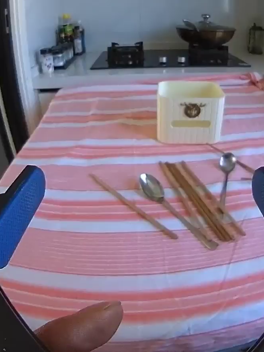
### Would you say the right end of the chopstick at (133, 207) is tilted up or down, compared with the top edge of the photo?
Down

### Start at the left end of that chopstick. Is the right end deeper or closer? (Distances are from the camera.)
Closer

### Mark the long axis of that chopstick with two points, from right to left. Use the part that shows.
(177, 238) and (89, 173)

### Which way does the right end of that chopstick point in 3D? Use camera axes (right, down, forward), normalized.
[0.67, 0.44, -0.60]

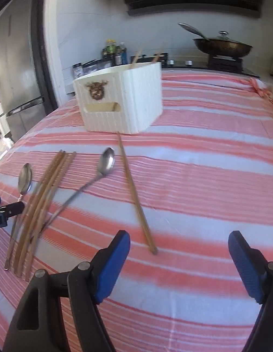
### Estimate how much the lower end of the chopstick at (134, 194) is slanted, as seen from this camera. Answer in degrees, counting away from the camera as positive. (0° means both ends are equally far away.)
-49

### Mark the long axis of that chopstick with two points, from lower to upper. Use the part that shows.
(155, 254) and (118, 132)

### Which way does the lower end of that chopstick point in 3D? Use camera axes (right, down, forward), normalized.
[0.22, 0.64, -0.73]

